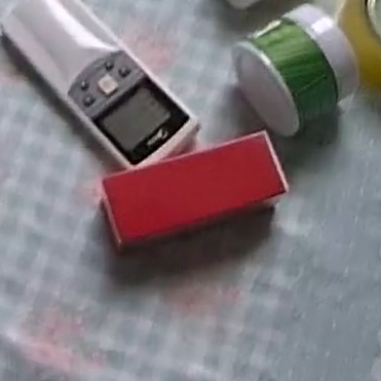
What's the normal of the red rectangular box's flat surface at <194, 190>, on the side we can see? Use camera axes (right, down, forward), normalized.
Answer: x=0.08, y=-0.22, z=-0.97
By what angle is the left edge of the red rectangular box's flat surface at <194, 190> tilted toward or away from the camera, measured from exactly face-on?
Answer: toward by 5°
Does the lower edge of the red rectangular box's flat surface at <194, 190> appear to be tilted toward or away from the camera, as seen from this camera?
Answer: toward
